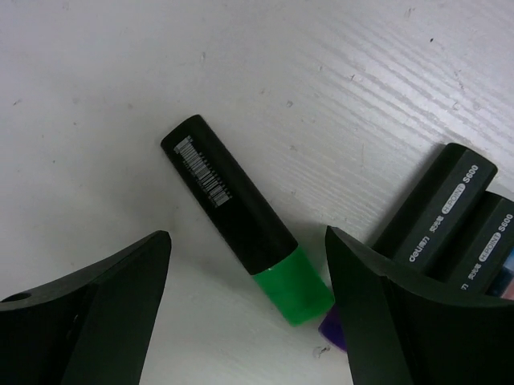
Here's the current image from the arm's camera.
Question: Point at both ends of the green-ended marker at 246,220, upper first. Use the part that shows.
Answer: 179,125 and 316,319

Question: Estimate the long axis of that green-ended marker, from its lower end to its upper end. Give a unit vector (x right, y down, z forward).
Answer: (-0.58, -0.82, -0.02)

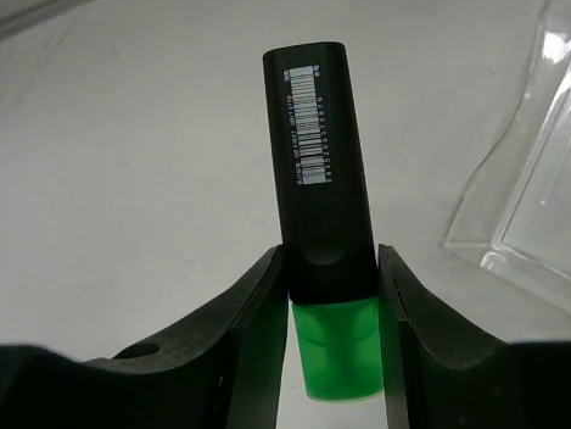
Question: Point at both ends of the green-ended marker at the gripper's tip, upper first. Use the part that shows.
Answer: 298,45 and 348,400

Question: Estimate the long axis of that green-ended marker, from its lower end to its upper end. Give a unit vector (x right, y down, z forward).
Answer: (-0.14, -0.99, -0.03)

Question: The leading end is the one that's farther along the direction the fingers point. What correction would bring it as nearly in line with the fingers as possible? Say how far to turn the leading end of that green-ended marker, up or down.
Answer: turn it down by 41 degrees

